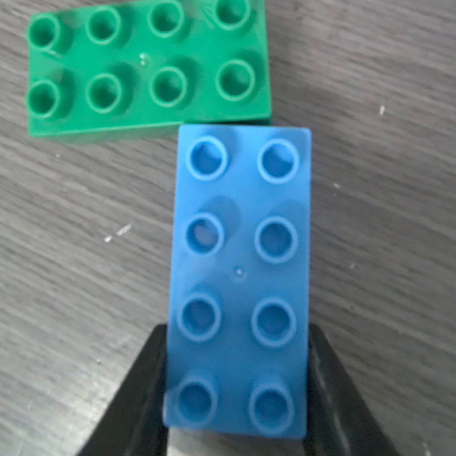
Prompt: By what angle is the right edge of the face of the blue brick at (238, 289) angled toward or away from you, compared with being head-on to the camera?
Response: Toward me by 5 degrees.

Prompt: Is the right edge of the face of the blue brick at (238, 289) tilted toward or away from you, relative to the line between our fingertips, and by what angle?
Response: Toward me by 4 degrees.

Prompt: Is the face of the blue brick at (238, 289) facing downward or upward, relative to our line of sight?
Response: Downward.

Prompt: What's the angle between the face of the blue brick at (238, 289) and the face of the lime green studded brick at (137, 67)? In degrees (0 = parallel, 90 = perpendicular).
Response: 3 degrees.

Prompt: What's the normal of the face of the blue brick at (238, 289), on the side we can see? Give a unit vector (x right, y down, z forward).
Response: (-0.11, 0.10, -0.99)

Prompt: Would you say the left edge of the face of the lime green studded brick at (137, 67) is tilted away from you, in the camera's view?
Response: Yes.

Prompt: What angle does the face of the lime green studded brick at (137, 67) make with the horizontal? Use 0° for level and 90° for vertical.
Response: 1 degree.

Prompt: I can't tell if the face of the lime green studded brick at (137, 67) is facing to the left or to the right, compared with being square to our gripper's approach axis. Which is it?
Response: To the left.

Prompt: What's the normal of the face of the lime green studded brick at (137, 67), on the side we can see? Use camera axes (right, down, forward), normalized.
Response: (-0.16, 0.09, -0.98)

